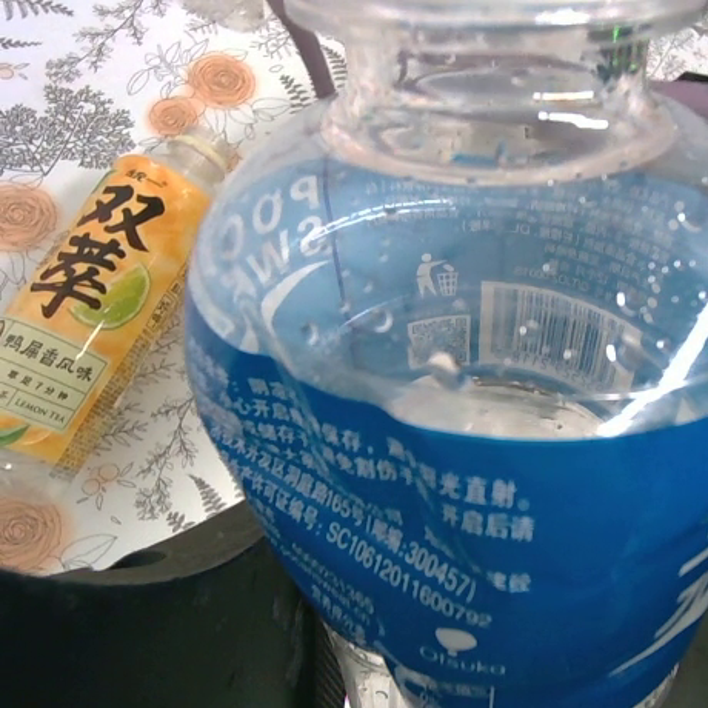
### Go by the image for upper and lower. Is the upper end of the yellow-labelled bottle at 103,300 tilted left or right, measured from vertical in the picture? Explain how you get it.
Ends: upper 185,117; lower 15,497
Result: right

